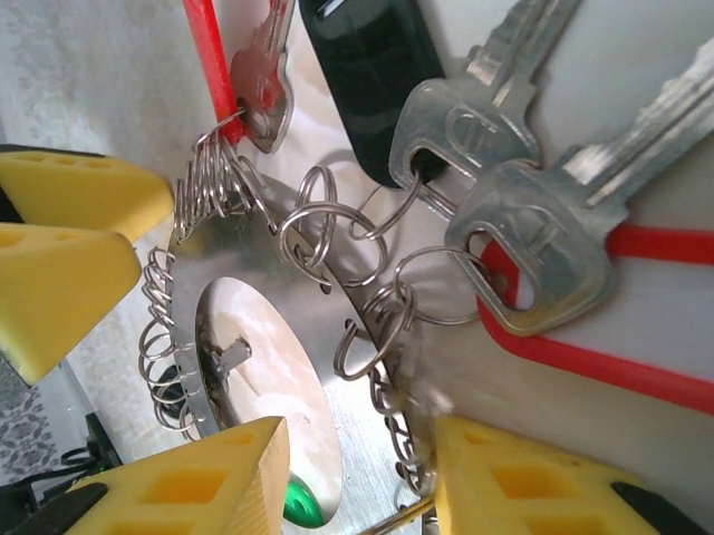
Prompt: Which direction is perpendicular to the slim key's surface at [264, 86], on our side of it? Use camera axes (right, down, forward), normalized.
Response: (-0.71, 0.24, -0.66)

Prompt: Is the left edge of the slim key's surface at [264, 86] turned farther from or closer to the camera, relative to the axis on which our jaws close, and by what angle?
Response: 46 degrees farther from the camera

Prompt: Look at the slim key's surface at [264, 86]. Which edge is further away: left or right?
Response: The left edge

